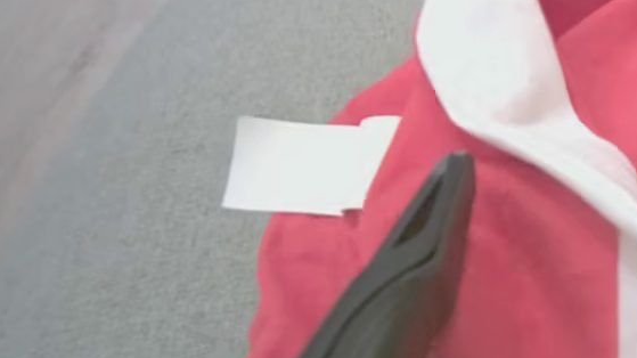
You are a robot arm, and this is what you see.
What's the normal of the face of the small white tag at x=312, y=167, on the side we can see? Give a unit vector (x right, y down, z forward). x=-0.52, y=-0.25, z=-0.82
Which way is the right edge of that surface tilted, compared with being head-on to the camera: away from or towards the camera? towards
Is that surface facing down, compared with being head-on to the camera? no
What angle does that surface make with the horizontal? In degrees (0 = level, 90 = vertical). 19 degrees
